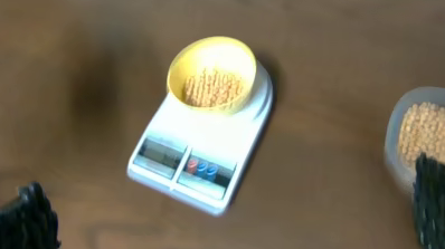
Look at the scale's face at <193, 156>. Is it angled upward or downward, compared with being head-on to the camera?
up
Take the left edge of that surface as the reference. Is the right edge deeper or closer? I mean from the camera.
closer
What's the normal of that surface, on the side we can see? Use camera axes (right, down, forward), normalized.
[-0.25, -0.43, -0.87]
